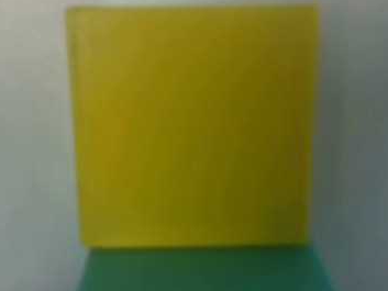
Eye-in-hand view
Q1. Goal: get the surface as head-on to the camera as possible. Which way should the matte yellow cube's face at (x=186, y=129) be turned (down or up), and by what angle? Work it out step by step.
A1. Normal (right, down, forward): [0.06, 0.25, -0.97]
Result: turn it up by 13°

